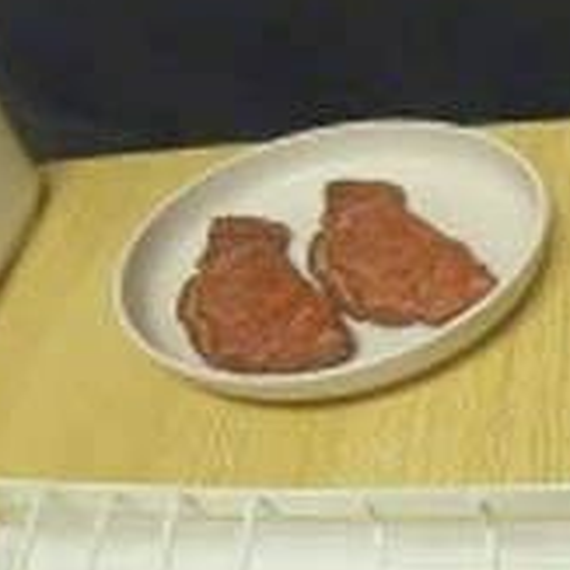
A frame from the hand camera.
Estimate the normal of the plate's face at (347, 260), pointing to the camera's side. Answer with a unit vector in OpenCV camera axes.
x=-0.31, y=-0.74, z=-0.60
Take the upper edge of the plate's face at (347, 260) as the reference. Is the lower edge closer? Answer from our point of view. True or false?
true
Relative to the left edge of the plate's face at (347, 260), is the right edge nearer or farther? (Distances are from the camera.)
nearer
